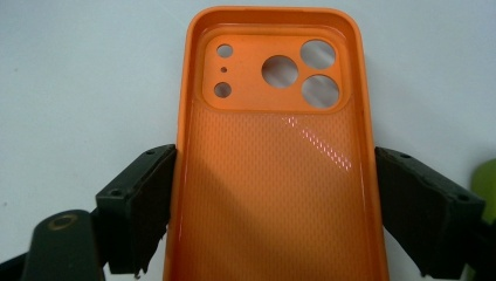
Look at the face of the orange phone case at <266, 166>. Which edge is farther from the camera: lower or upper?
Upper.
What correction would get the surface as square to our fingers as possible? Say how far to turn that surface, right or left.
Turn it right by 1°.
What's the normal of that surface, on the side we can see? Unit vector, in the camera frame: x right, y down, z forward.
x=0.00, y=-0.28, z=-0.96
